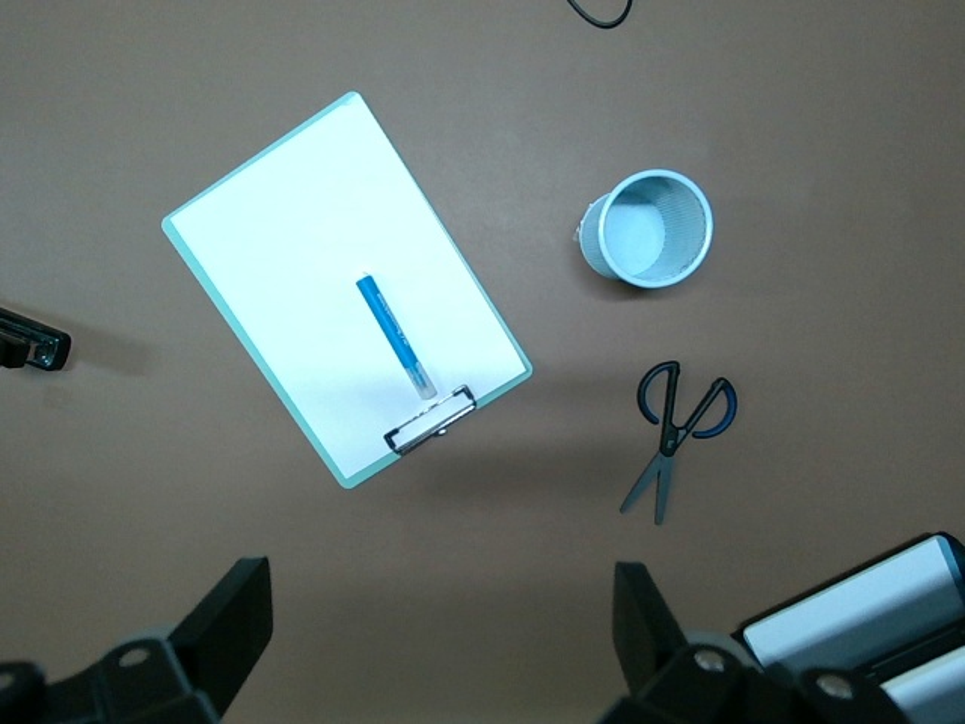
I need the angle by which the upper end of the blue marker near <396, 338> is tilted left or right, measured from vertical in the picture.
29° left.
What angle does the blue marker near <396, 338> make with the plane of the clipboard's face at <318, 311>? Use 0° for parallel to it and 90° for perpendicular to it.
4°.
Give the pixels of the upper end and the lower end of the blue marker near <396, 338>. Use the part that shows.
<362, 277> and <430, 398>
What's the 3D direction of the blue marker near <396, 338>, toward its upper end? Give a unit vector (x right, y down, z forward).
x=-0.47, y=-0.87, z=-0.17
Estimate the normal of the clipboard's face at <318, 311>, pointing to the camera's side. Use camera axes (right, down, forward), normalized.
x=0.00, y=0.12, z=-0.99
